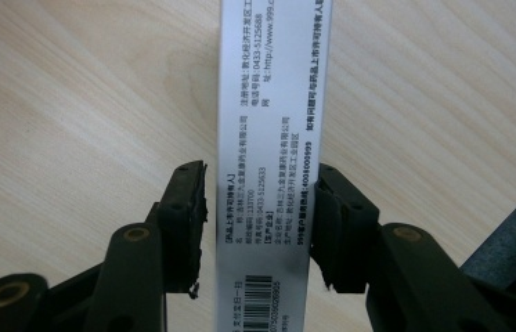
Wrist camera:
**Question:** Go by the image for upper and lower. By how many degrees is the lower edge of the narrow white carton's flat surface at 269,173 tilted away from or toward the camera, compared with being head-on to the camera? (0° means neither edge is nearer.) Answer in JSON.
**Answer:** {"direction": "away", "degrees": 14}

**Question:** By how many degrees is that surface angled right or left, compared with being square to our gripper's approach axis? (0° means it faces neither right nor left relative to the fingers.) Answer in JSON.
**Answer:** {"direction": "none", "degrees": 0}

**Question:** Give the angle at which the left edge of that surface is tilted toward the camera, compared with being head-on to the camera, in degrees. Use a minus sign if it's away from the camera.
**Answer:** 8

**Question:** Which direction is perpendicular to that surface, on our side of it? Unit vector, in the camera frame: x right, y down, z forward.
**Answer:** (0.10, 0.22, -0.97)

